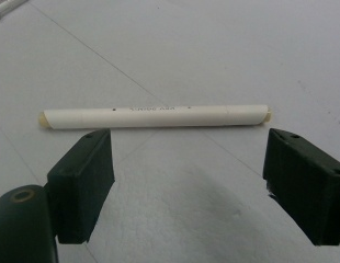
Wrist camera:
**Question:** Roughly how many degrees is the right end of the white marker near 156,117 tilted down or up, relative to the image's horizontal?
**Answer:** 1 degree up

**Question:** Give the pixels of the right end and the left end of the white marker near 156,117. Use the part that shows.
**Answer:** 270,114 and 38,120

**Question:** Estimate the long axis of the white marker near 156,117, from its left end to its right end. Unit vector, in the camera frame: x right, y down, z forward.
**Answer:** (1.00, -0.03, 0.01)

